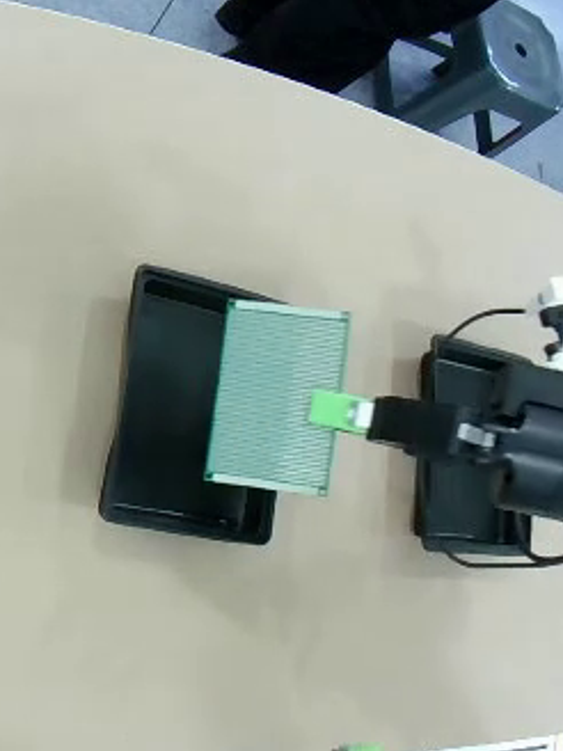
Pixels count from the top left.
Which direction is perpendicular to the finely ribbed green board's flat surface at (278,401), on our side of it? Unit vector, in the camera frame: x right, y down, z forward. x=-0.39, y=-0.16, z=-0.91
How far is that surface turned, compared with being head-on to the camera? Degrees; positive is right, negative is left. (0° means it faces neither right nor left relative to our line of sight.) -23
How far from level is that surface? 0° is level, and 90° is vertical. 54°
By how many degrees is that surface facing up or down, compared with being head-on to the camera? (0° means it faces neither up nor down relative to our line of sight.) 8° up
